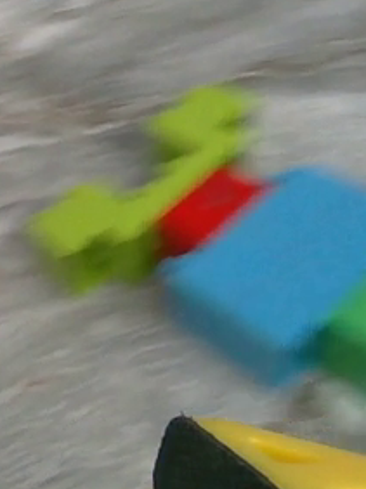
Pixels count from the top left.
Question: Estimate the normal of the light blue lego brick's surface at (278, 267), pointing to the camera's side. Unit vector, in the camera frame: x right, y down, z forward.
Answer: (-0.03, -0.58, -0.81)

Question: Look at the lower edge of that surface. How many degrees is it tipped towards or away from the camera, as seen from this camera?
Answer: 34 degrees towards

